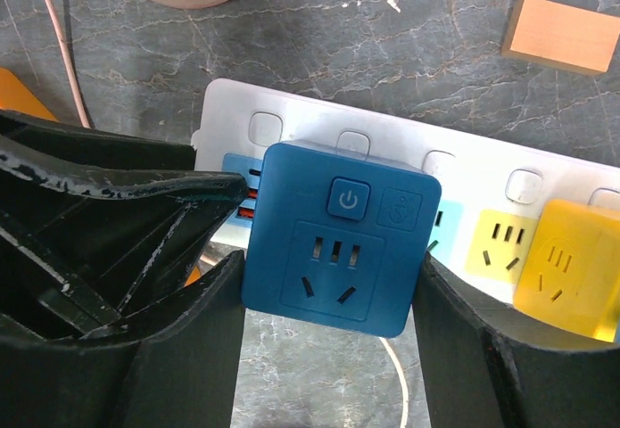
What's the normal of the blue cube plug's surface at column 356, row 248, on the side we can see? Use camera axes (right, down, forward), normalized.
x=-0.07, y=0.18, z=-0.98

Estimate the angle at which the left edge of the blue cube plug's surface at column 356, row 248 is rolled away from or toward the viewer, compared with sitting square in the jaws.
1 degree away from the viewer

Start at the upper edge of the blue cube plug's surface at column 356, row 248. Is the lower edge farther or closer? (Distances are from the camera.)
farther

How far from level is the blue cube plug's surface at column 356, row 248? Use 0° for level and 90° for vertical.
1 degree

